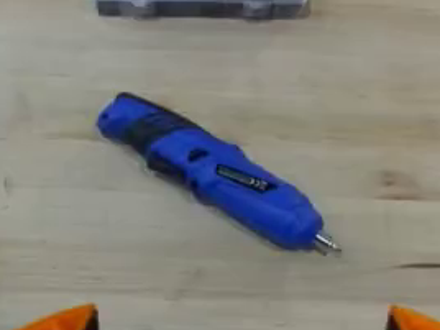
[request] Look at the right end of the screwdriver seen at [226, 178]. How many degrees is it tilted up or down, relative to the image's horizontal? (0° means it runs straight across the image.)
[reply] 34 degrees down
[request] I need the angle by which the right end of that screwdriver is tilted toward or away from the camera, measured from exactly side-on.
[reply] 12 degrees toward
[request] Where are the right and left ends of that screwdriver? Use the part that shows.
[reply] [338, 253] and [108, 100]
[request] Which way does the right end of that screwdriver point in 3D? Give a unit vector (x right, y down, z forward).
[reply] (0.82, 0.53, -0.22)
